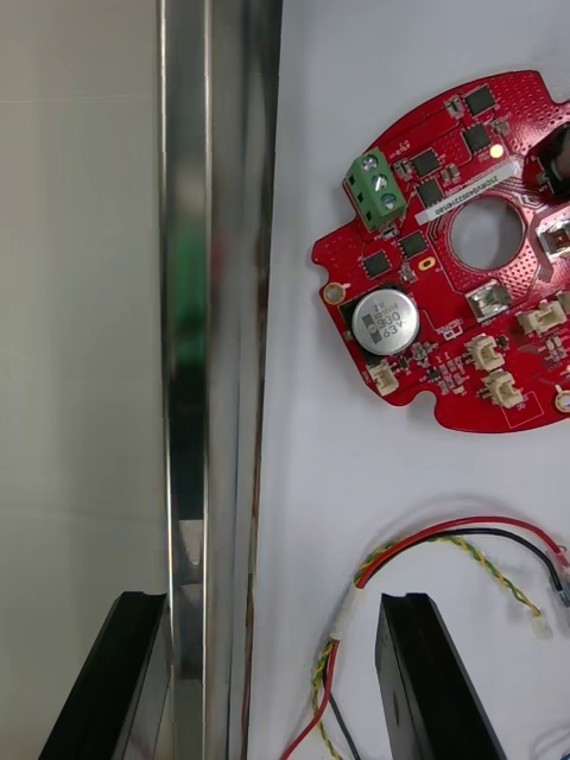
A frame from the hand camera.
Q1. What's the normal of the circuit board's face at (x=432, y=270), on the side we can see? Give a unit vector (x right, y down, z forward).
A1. [-0.11, 0.15, -0.98]

